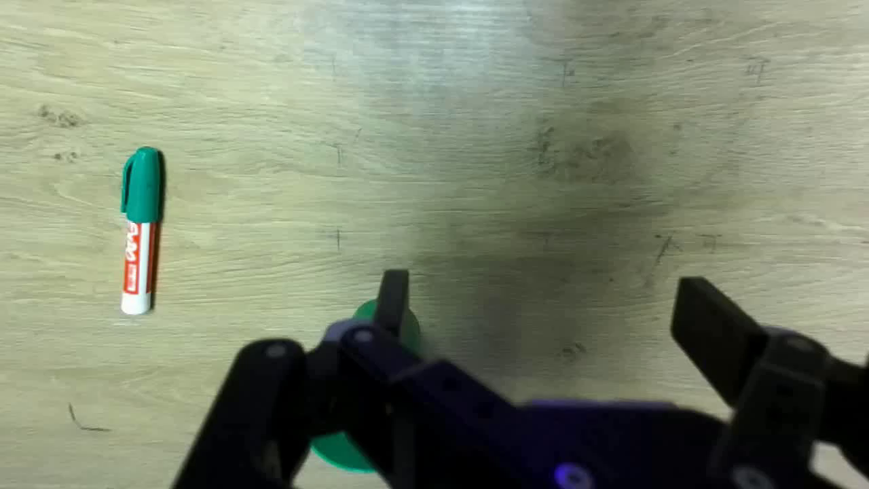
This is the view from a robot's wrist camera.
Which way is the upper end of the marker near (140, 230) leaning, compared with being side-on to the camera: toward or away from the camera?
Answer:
Toward
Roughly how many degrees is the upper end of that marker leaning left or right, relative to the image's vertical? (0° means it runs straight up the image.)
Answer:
Right by 1°
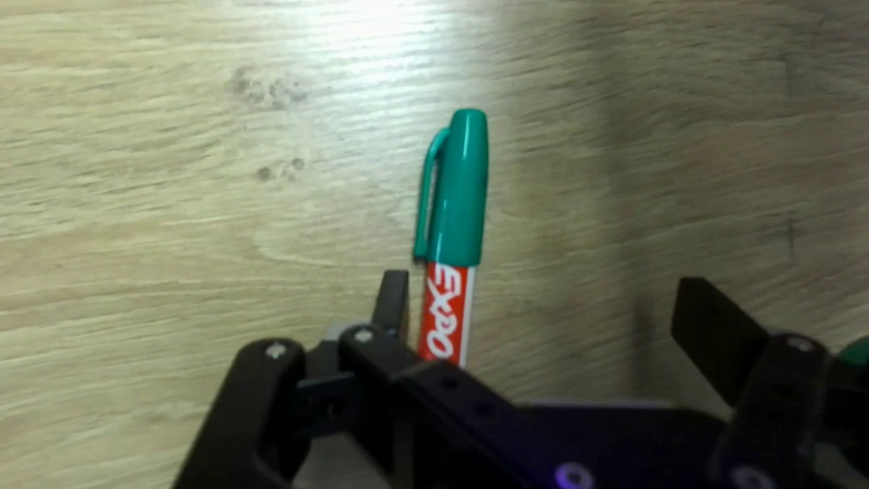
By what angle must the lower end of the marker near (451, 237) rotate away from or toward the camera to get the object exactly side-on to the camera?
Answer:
Turn it toward the camera by 4°
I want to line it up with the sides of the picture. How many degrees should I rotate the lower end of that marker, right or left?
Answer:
Turn it right by 3°
